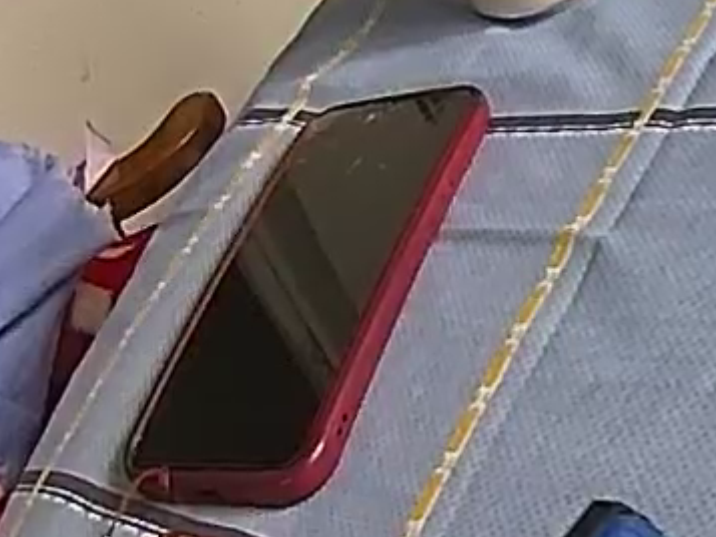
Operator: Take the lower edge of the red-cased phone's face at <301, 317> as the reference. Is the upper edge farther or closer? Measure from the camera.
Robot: farther
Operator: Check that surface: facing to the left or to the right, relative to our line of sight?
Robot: to the left
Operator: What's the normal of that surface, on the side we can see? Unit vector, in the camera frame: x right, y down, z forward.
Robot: x=-0.47, y=-0.72, z=-0.51
